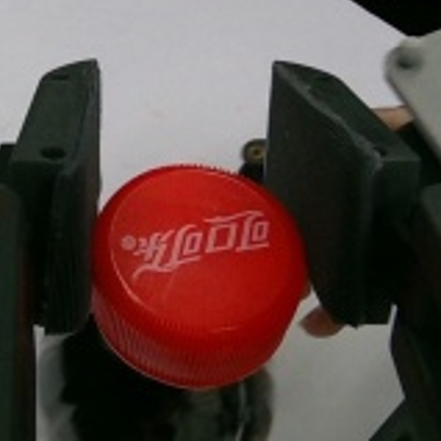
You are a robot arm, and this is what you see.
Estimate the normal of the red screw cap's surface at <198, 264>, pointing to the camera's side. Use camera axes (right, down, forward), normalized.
(0.14, -0.52, -0.84)
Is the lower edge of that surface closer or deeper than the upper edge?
Closer.
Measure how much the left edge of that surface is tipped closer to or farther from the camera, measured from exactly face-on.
7 degrees closer.
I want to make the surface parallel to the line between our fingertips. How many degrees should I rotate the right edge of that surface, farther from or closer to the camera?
Turn it 2 degrees closer to the camera.
